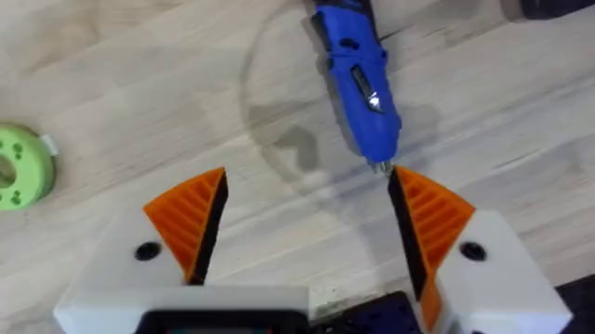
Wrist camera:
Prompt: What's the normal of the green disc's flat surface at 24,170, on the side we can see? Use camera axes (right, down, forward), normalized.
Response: [-0.02, 0.26, -0.97]

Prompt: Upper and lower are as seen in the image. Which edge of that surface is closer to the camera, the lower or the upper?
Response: Upper

